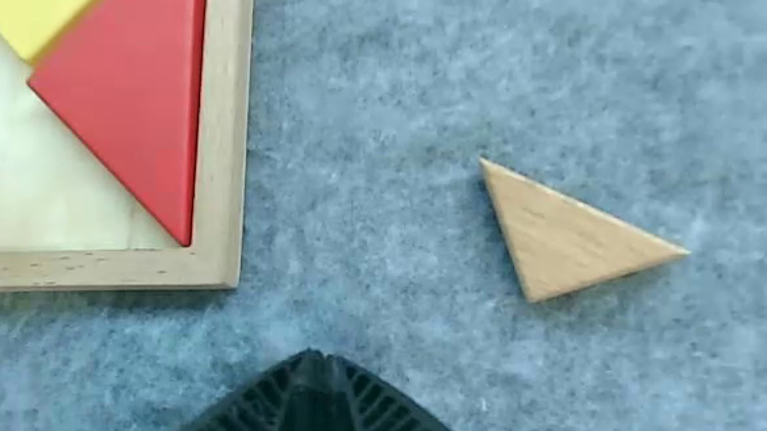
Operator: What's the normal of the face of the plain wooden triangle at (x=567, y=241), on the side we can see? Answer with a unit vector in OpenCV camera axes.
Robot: [-0.19, -0.20, -0.96]
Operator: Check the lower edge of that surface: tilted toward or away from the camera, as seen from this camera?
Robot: toward
